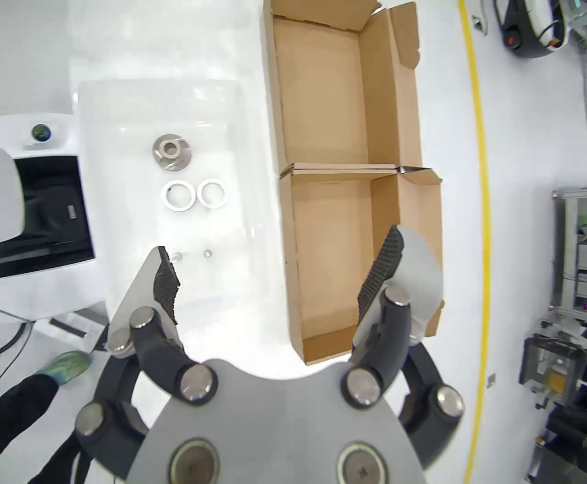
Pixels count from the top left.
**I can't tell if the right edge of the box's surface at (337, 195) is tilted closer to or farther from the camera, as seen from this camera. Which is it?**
farther

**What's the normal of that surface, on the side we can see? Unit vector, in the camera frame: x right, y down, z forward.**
[0.35, 0.08, -0.93]

